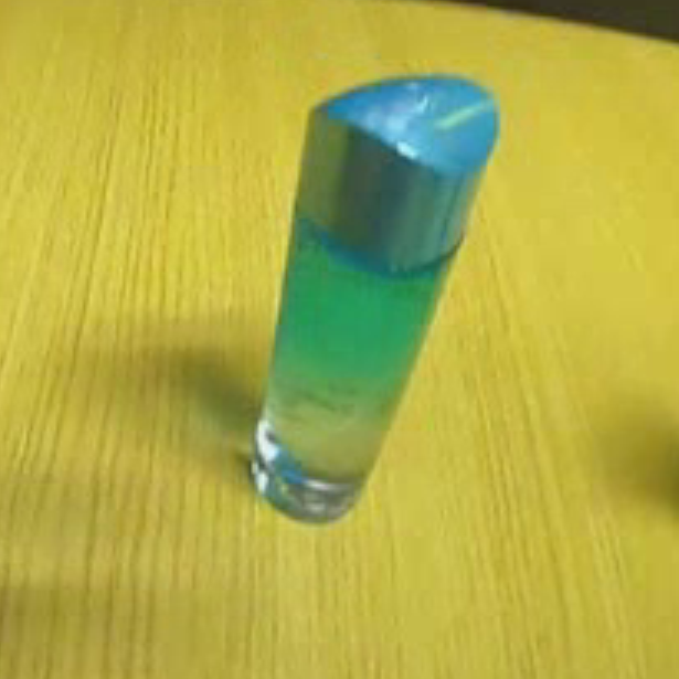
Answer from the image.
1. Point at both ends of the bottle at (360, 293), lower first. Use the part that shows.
(303, 519) and (410, 67)
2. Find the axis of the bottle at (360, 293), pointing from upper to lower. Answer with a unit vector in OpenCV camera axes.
[-0.15, 0.72, 0.67]
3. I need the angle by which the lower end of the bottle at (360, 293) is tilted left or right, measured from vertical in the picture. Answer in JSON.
{"direction": "left", "degrees": 13}
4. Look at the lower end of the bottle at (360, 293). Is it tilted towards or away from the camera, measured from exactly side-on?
away
